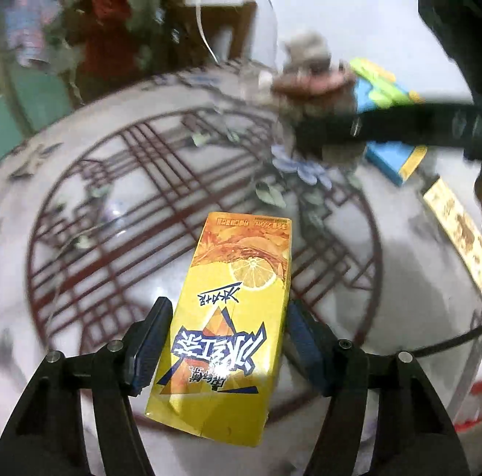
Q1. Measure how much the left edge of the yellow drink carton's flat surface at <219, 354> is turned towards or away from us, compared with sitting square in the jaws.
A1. Away by 6°

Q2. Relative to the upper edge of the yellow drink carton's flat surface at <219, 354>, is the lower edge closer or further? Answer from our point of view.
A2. Closer

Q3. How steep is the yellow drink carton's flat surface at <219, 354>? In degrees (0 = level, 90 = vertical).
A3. 16°

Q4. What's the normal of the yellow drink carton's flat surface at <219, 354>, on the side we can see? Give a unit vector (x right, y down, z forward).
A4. (-0.04, -0.68, -0.73)

